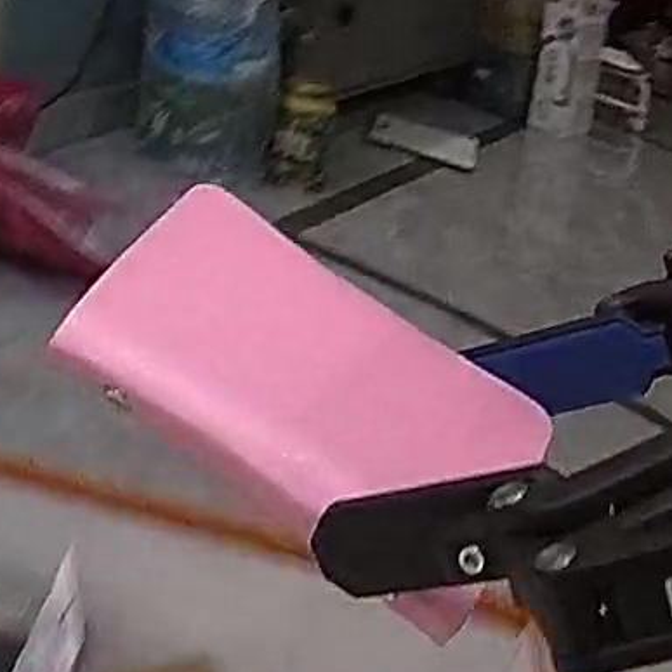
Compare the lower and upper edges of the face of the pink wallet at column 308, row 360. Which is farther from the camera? upper
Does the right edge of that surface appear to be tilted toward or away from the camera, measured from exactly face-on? away
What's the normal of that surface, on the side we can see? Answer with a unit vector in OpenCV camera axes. (0.39, -0.68, -0.62)
